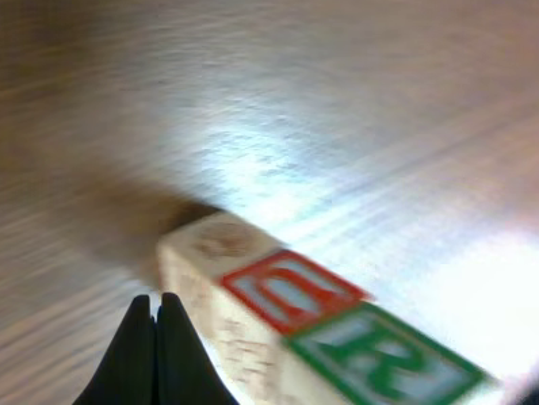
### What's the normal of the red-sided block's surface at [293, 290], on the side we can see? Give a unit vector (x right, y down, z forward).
[-0.04, -0.89, -0.46]

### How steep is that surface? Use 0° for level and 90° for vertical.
89 degrees

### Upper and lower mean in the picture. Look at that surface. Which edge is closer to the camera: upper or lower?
Lower

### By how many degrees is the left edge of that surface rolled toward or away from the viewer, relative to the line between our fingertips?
8 degrees away

